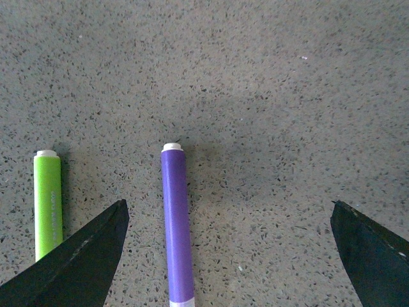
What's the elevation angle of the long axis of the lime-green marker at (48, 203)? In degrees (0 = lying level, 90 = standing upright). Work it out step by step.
Ends: lower (50, 258); upper (46, 150)
Axis, upper to lower (right, down, forward): x=0.16, y=0.96, z=-0.22
Up: x=-0.02, y=-0.24, z=-0.97
Result: 1 deg

